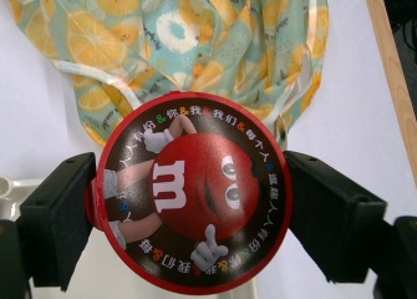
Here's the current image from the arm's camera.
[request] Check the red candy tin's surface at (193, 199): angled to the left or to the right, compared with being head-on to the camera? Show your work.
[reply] Normal (right, down, forward): x=0.20, y=-0.07, z=-0.98
Result: To the right
